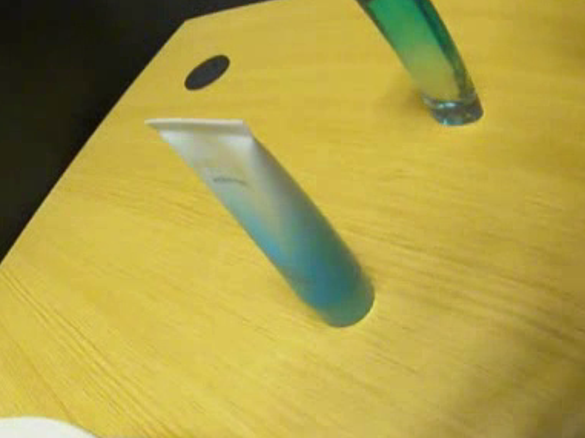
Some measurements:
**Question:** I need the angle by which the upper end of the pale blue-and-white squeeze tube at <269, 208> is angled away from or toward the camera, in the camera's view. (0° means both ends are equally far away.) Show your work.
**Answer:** Ends: upper <169, 105>; lower <357, 320>
Axis, lower to upper (right, down, forward): x=-0.46, y=-0.63, z=-0.62
Result: toward by 40 degrees

